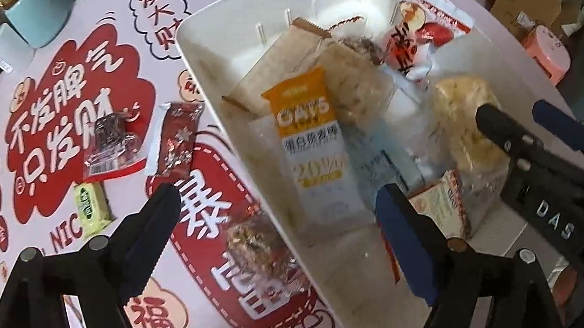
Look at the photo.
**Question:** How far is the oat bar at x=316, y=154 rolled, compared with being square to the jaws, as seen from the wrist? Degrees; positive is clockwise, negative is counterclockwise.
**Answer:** -17

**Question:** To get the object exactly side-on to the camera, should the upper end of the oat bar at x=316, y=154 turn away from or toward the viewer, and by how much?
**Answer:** Turn it 3° toward the viewer.

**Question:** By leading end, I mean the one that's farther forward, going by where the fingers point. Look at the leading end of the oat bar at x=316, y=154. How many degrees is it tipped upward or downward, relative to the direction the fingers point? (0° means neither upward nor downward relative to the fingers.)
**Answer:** 60° upward.

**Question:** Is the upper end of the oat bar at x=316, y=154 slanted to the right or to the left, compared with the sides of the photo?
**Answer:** To the left.

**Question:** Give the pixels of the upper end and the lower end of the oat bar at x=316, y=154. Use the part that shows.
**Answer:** x=291, y=74 and x=338, y=235

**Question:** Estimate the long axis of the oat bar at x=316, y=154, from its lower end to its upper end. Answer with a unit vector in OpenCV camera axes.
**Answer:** (-0.27, -0.96, 0.05)

